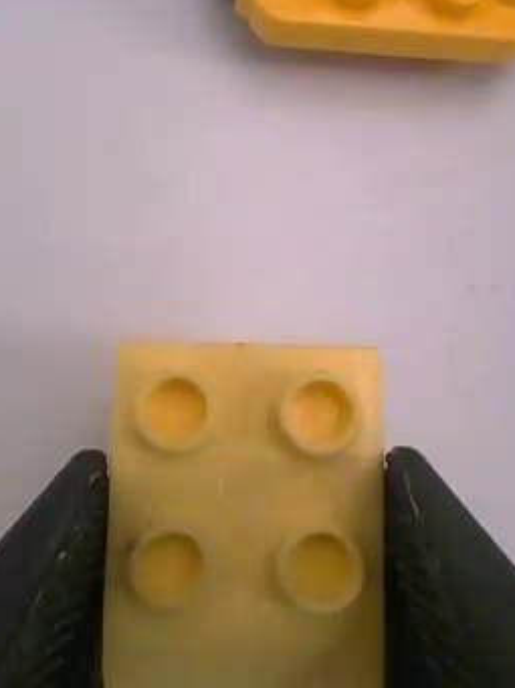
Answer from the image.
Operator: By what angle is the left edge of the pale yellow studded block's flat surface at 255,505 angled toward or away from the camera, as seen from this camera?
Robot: 3° toward
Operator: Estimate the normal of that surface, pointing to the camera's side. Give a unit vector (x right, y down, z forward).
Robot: x=0.05, y=-0.12, z=-0.99
